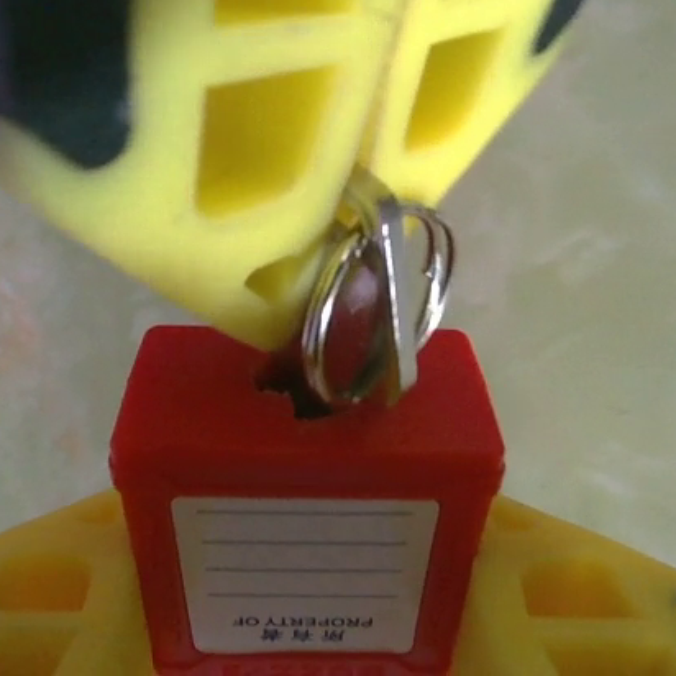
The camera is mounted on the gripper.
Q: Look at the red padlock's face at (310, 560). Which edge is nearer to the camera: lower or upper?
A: the upper edge
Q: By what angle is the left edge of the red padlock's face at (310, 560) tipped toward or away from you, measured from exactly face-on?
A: 1 degree toward me
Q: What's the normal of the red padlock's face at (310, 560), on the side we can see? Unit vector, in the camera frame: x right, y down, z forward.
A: [0.05, 0.55, -0.83]
